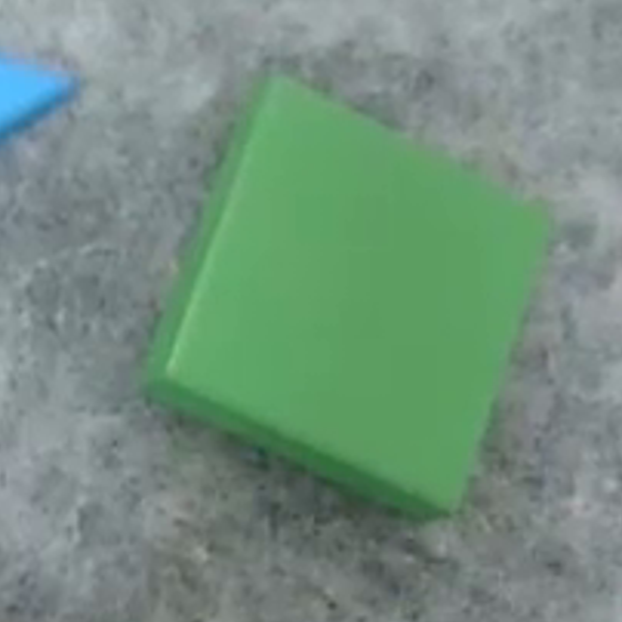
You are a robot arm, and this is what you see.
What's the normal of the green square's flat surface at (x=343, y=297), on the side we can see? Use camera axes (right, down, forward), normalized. (0.43, -0.19, -0.88)
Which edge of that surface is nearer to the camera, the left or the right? The left edge
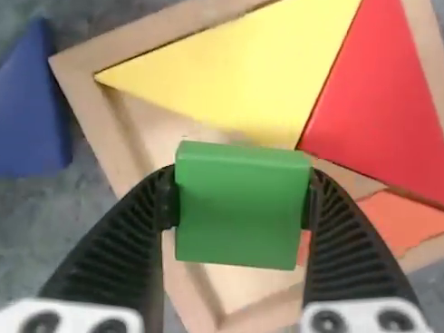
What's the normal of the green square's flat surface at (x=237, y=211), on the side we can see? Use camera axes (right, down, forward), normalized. (-0.11, 0.44, -0.89)
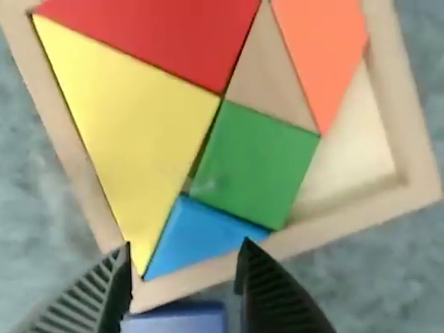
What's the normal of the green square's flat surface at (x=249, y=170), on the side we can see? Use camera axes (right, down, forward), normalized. (0.10, 0.11, -0.99)
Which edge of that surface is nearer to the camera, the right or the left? The left edge
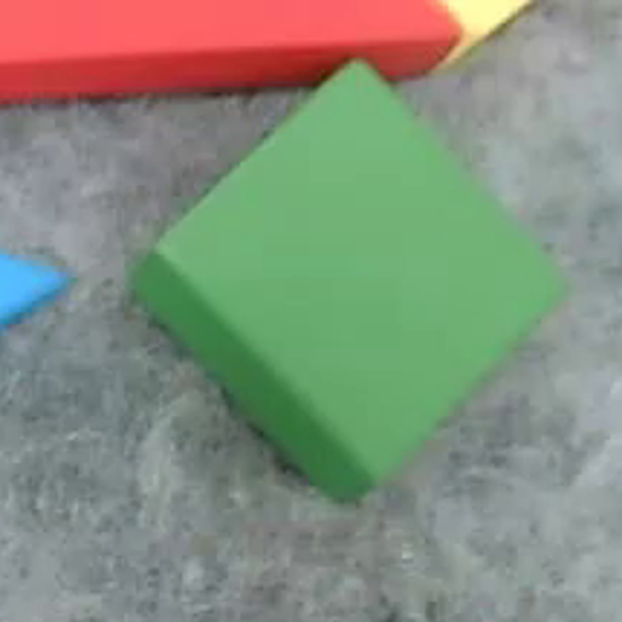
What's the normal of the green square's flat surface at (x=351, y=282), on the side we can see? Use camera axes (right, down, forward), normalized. (0.45, -0.24, -0.86)
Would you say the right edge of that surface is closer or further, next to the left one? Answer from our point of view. Further
